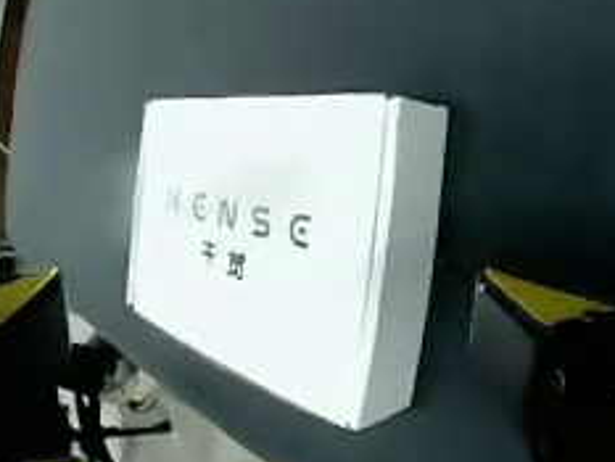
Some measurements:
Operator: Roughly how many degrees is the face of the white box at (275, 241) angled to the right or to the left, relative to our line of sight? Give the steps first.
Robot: Normal (right, down, forward): x=-0.70, y=0.03, z=-0.71
Result: left by 48 degrees
